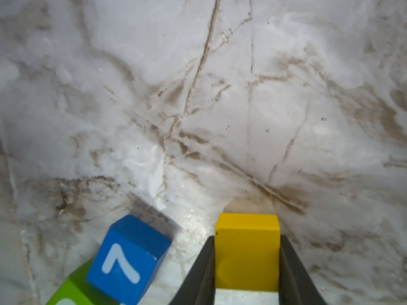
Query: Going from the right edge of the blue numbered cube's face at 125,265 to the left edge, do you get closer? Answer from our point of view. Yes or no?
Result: No
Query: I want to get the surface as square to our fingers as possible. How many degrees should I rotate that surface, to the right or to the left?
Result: Turn it 5° right
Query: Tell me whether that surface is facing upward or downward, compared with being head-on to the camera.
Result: Down
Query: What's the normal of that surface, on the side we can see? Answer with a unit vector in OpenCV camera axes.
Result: x=-0.31, y=0.12, z=-0.94
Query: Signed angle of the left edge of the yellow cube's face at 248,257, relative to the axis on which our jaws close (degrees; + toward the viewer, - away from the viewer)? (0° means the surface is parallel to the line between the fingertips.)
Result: -3
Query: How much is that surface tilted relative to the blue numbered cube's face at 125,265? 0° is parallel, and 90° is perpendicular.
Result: 4°
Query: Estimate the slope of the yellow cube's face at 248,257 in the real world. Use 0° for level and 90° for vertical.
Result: 4°
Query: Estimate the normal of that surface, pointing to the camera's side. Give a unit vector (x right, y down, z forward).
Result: x=-0.28, y=0.05, z=-0.96
